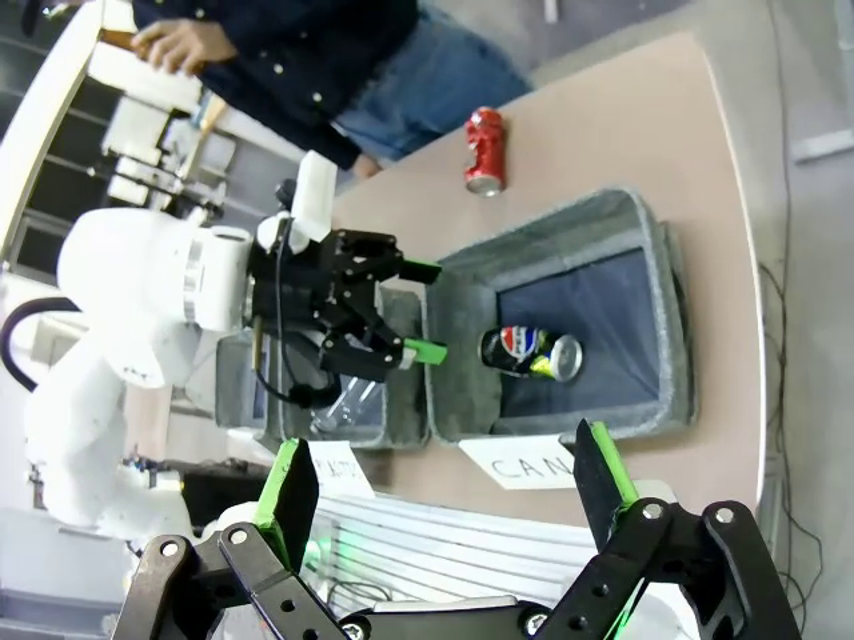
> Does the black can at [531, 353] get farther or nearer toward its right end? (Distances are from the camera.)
nearer
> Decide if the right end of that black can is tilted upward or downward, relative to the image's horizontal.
down
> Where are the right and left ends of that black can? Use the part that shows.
[582, 362] and [479, 344]
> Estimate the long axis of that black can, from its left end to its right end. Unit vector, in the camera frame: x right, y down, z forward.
x=0.76, y=0.11, z=-0.64
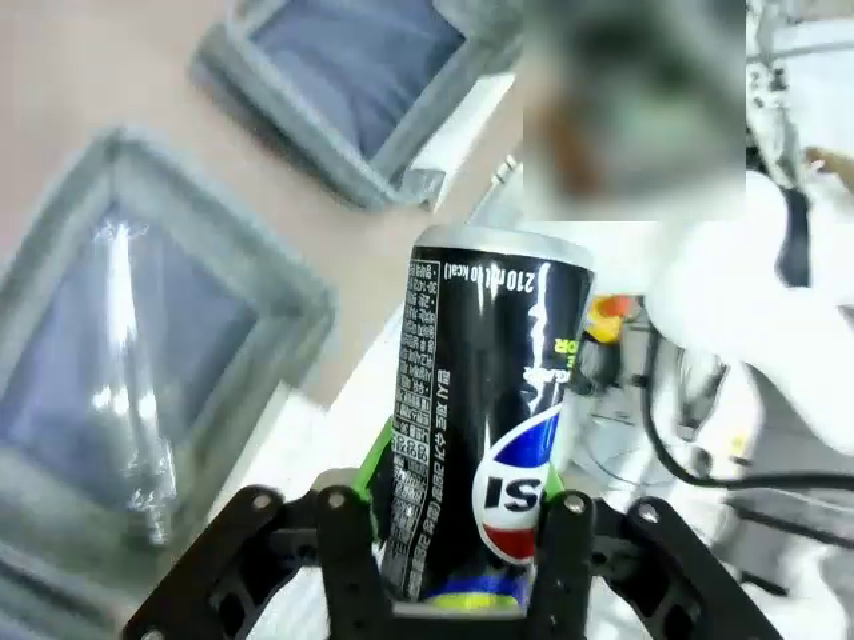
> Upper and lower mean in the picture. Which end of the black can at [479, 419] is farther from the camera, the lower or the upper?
lower
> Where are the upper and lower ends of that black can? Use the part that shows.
[505, 230] and [446, 607]
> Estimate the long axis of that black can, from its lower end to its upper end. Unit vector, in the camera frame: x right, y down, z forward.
x=0.12, y=-0.99, z=-0.11
